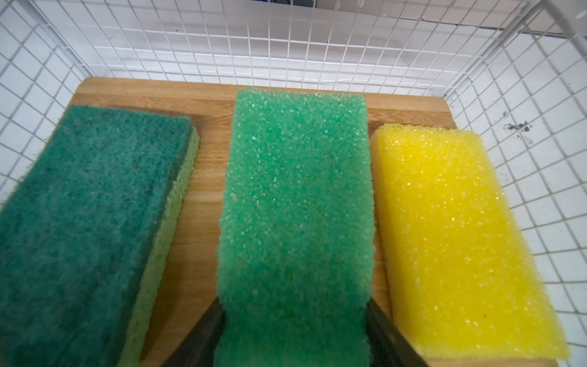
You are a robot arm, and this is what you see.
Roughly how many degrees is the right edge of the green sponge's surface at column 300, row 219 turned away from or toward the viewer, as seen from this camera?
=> away by 6 degrees
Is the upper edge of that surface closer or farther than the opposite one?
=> farther
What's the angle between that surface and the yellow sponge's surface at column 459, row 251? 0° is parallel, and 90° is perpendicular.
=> 5 degrees
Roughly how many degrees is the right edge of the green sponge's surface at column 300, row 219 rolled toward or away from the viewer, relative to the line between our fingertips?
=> away by 3 degrees
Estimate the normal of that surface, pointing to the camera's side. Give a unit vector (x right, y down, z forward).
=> x=0.07, y=-0.32, z=-0.94
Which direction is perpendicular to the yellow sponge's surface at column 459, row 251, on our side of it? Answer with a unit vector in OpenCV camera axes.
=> x=0.06, y=-0.41, z=-0.91
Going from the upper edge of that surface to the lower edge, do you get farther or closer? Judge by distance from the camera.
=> closer
